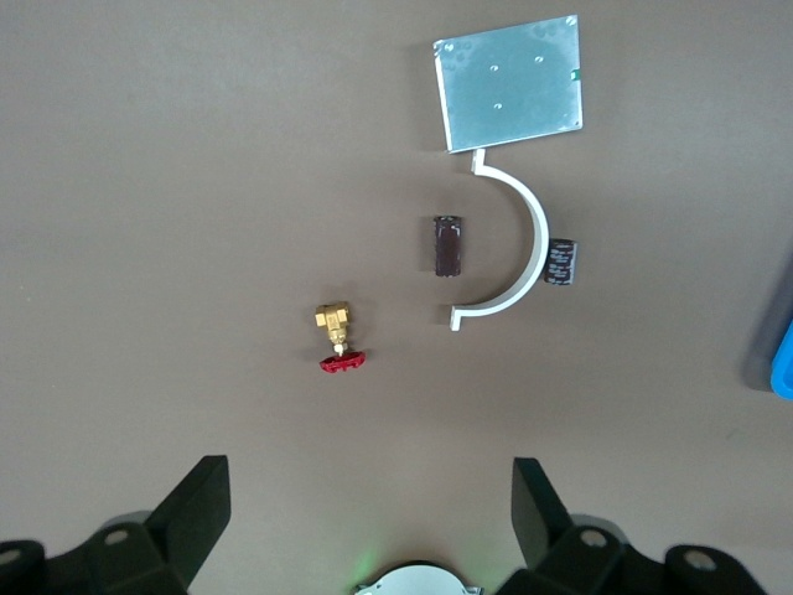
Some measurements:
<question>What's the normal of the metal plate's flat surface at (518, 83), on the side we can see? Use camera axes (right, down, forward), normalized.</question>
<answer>[0.04, 0.35, -0.94]</answer>
